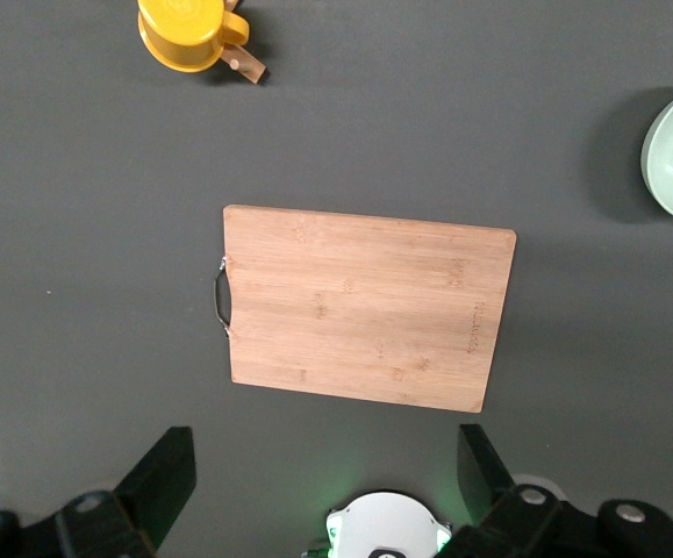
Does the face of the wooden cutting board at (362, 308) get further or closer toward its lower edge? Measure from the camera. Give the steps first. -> Normal (right, down, forward): x=-0.16, y=0.36, z=-0.92
Result: Further.
